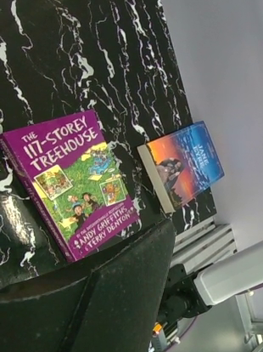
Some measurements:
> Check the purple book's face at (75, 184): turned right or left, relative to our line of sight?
Right.
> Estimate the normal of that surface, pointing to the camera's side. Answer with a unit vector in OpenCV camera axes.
[0.61, -0.12, -0.78]
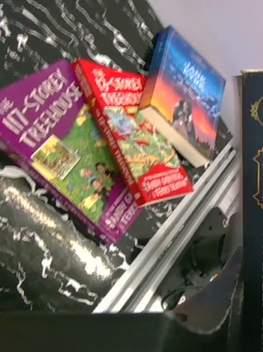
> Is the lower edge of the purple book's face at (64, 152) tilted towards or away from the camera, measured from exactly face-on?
Towards.
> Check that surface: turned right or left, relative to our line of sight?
Right.
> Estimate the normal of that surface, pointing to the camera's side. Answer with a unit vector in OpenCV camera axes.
[0.56, -0.27, -0.78]
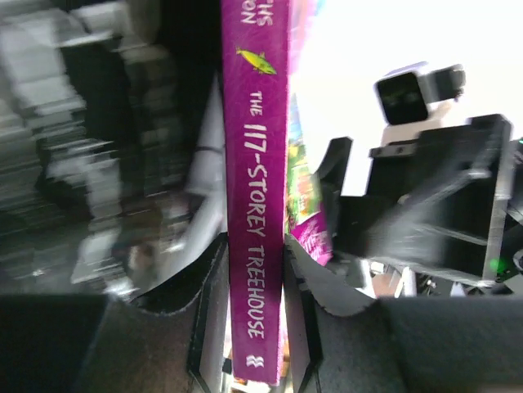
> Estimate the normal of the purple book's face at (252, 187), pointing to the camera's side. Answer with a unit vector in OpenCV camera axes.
[-0.07, 0.33, -0.94]
